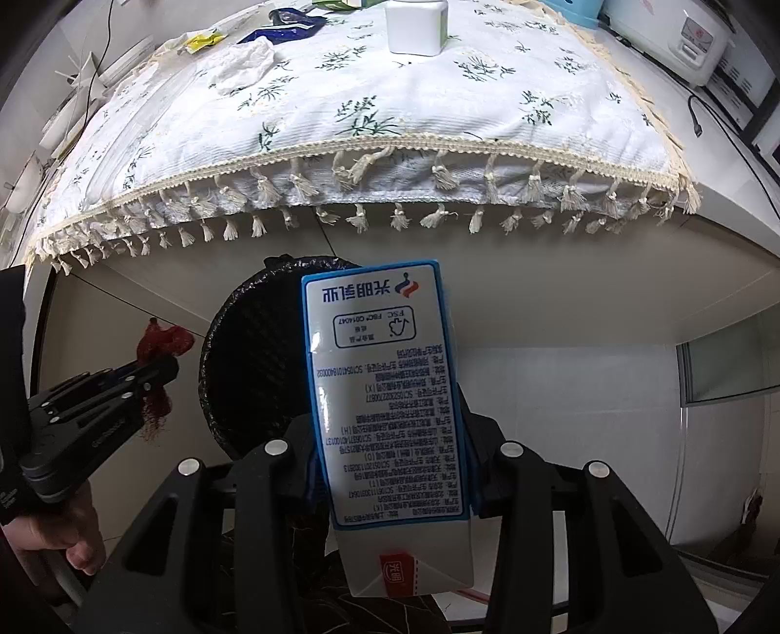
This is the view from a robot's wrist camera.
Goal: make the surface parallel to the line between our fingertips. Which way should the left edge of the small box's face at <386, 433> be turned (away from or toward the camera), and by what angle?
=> Turn it 1° away from the camera
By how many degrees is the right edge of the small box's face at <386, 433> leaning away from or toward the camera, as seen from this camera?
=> 1° toward
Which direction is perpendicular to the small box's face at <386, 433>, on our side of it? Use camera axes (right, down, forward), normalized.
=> [-0.01, -0.19, -0.98]
